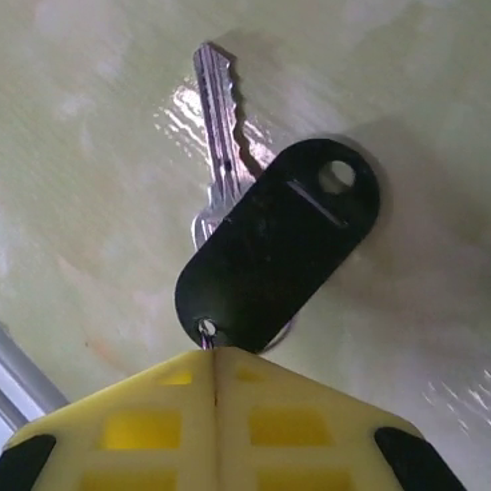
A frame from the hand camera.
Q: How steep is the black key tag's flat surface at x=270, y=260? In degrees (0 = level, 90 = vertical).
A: 11°
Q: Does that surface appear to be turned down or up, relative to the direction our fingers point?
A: up
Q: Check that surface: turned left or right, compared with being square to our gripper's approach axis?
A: left
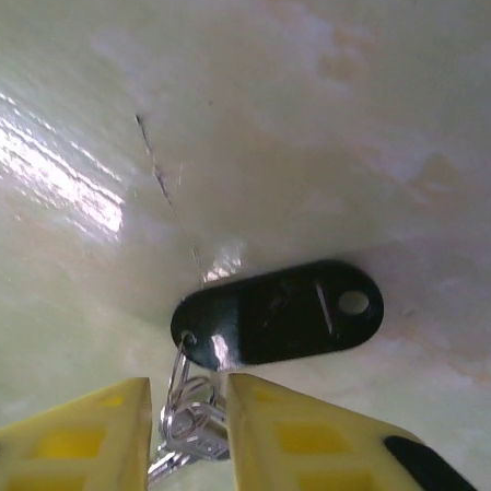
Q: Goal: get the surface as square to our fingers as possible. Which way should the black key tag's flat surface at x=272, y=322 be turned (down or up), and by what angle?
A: turn it down by 3°
